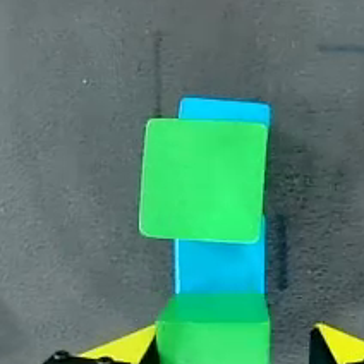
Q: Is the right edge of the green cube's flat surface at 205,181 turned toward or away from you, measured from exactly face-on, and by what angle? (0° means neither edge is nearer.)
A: 6° toward me
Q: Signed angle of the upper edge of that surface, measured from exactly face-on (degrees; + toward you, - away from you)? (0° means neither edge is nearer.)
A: 0
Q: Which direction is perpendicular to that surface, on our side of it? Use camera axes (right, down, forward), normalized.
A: [-0.16, -0.01, -0.99]
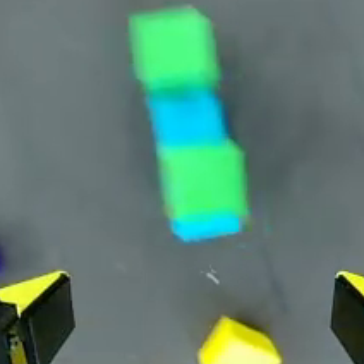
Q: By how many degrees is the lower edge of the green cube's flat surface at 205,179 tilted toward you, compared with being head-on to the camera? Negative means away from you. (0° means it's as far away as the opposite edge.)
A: 0
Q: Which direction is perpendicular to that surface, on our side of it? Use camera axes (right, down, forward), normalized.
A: [-0.02, 0.01, -1.00]
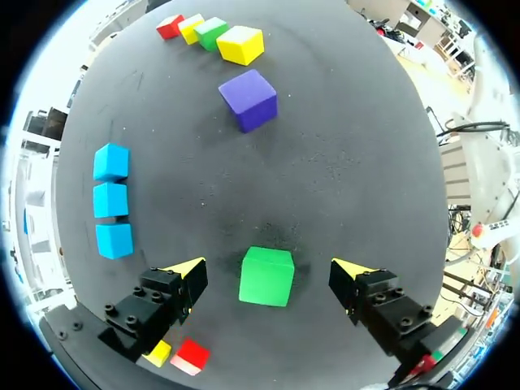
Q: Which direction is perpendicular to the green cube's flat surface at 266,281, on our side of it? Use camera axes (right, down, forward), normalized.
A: [-0.09, -0.06, -0.99]
